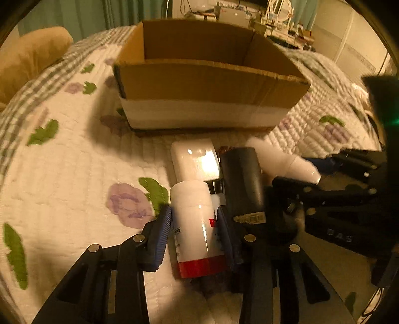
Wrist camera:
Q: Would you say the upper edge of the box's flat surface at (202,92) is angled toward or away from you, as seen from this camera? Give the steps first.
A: Normal (right, down, forward): x=0.15, y=0.88, z=-0.44
Result: toward me
